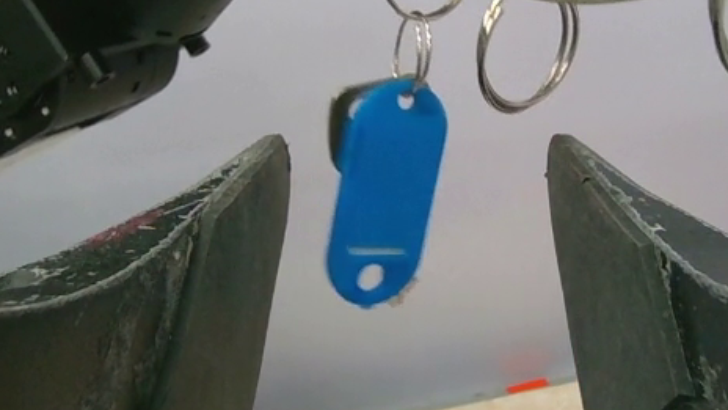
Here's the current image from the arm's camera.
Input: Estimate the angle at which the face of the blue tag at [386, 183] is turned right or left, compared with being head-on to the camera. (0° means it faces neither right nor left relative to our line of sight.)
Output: 17° right
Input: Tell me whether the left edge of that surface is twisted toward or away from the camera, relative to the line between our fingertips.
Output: toward
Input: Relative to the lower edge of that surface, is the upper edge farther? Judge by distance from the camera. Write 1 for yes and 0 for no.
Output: 0
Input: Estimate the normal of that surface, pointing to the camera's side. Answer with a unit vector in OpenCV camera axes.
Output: (0.26, 0.25, -0.93)
